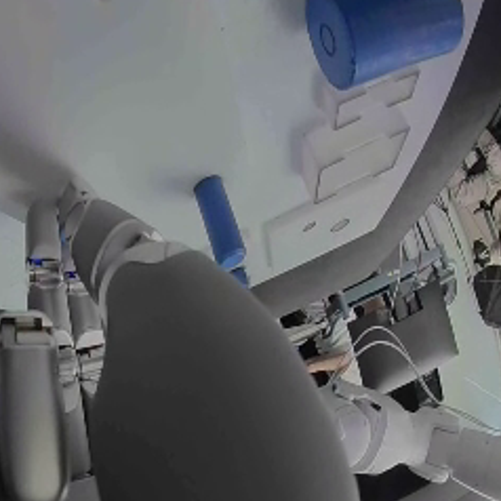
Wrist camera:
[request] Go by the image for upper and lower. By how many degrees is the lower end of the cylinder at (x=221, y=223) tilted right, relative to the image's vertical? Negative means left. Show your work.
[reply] Ends: lower (x=234, y=268); upper (x=206, y=178)
Result: 18
